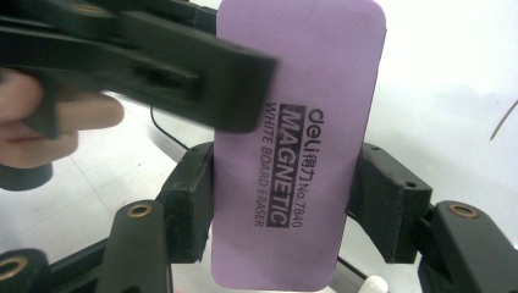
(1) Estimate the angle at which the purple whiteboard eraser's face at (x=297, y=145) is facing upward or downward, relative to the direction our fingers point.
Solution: 1 deg downward
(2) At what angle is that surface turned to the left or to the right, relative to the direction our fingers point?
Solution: 2 deg to the right
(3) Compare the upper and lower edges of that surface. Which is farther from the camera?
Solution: the lower edge
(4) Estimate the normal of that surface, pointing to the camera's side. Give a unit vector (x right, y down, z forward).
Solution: (0.04, 0.33, -0.94)
